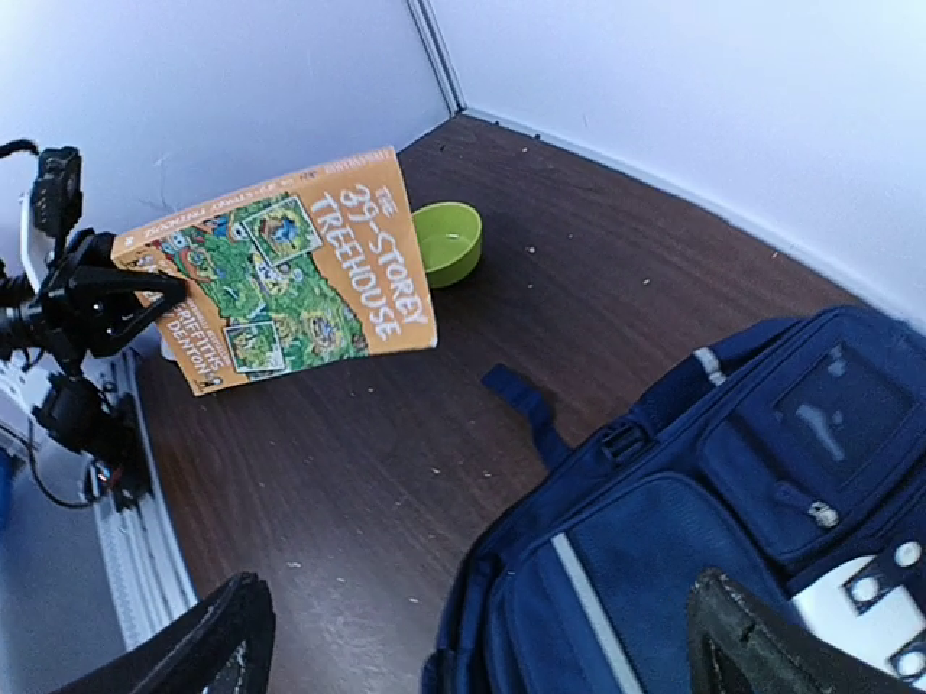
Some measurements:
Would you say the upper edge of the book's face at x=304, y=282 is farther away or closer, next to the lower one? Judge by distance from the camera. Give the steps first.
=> Normal (right, down, forward): x=0.14, y=0.51, z=-0.85
Result: Closer.
